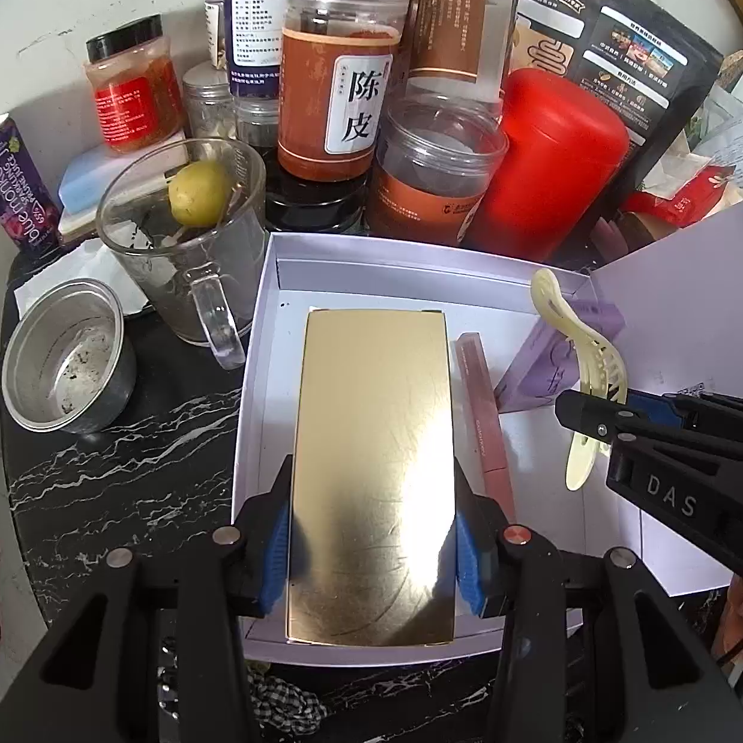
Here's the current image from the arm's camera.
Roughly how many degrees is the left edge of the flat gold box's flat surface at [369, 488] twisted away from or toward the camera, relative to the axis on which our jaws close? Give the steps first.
Normal (right, down, forward): [0.02, -0.36, -0.93]
Line between the fingertips: [1.00, 0.01, 0.02]
Result: 0 deg

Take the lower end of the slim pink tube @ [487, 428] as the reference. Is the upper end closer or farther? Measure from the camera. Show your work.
Ends: upper [464, 333]; lower [504, 524]
Axis, lower to upper (right, down, forward): [-0.11, -0.91, 0.41]
Result: farther

